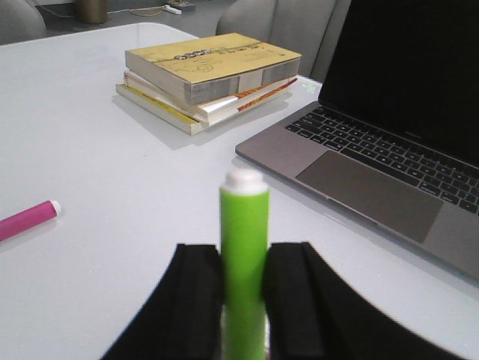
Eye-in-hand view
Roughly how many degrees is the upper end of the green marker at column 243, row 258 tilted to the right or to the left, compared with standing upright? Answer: Left by 9 deg.
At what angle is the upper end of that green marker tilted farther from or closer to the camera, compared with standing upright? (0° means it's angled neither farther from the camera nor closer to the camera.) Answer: Farther by 18 deg.
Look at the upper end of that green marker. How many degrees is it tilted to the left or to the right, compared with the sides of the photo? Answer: Left by 1 deg.
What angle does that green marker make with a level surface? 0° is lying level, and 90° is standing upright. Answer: 71 deg.
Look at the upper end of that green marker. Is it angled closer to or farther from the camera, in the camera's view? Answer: Closer.
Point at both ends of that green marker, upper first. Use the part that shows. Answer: column 242, row 169 and column 244, row 359
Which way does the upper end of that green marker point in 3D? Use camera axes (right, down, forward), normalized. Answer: (-0.01, -0.94, -0.33)
